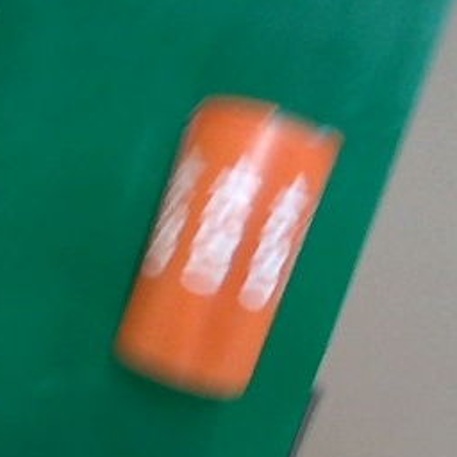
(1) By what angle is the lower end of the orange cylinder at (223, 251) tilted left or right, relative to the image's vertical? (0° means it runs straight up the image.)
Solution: 17° left
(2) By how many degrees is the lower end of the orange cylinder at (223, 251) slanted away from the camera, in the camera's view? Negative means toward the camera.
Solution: 3
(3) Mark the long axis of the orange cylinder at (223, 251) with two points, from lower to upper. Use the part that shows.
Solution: (180, 389) and (268, 103)
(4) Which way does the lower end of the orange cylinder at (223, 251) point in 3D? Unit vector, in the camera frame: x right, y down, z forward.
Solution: [-0.27, 0.96, 0.01]
